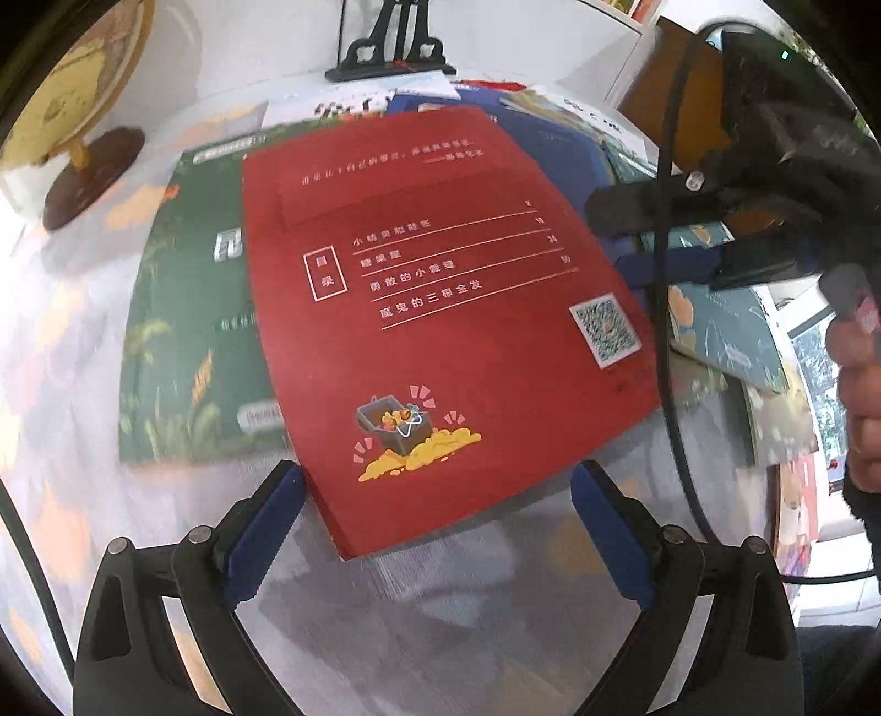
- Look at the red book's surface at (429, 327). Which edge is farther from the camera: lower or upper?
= the upper edge
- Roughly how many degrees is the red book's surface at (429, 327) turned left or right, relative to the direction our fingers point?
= 6° right
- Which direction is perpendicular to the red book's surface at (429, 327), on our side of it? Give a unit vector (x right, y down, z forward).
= x=0.10, y=-0.36, z=-0.93
